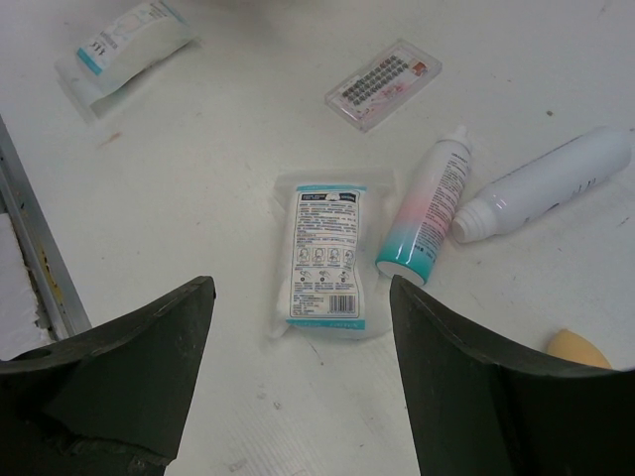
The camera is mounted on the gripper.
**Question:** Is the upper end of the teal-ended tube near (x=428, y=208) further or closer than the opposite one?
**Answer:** further

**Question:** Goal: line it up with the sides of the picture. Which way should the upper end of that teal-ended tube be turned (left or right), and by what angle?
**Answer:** turn it left by 22°

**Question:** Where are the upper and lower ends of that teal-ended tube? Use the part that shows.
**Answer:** (x=460, y=129) and (x=398, y=281)

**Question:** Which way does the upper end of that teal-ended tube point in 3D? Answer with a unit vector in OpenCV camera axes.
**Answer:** x=0.43, y=-0.85, z=0.32

